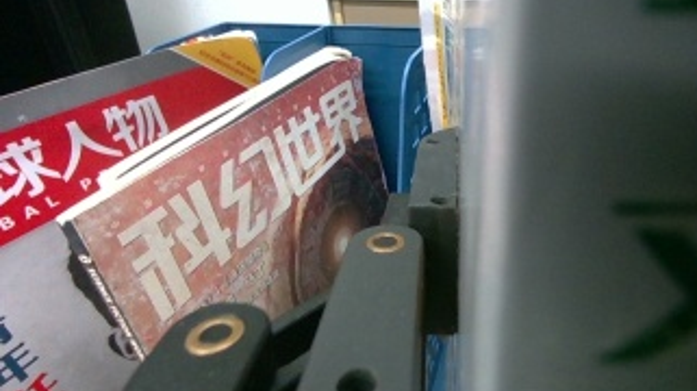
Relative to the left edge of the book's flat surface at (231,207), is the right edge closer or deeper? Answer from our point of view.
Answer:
Deeper.
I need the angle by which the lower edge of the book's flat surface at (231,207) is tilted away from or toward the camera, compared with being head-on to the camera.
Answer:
Away by 5 degrees.
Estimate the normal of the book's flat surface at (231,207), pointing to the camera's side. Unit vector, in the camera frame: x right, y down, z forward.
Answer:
(0.85, 0.04, -0.53)
